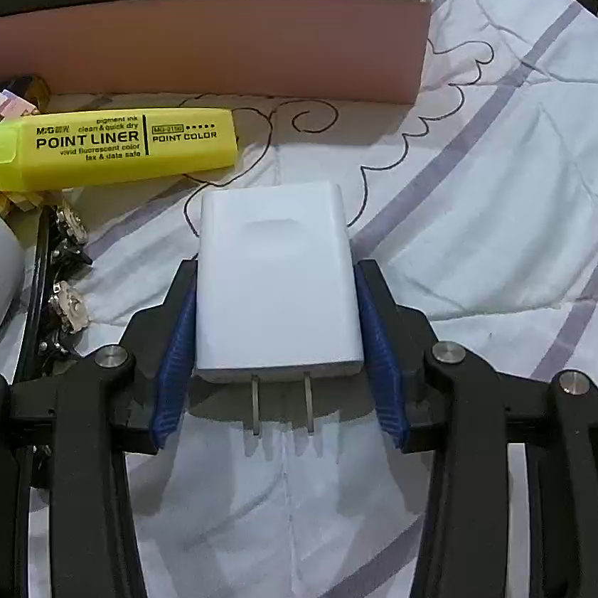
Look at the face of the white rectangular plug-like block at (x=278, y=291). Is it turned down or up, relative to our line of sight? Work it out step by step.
Normal (right, down, forward): x=-0.03, y=-0.37, z=-0.93
Result: up
